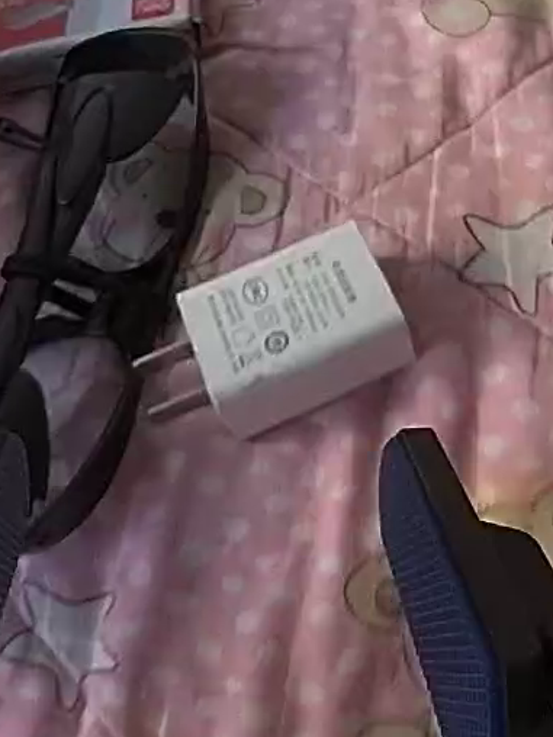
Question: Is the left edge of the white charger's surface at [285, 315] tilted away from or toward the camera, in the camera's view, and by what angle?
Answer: 14° away from the camera

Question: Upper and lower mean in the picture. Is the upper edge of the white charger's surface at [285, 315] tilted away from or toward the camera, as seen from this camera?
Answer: away from the camera

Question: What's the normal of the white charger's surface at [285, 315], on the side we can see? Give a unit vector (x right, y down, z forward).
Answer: [-0.22, -0.42, -0.88]

